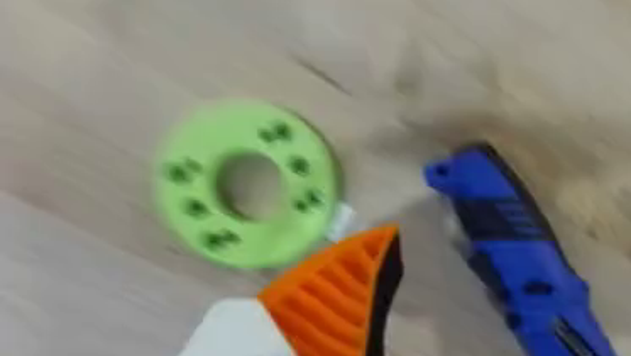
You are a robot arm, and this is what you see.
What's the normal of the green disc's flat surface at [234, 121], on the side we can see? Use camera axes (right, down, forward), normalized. [-0.13, 0.04, -0.99]
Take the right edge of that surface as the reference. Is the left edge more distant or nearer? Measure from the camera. More distant.
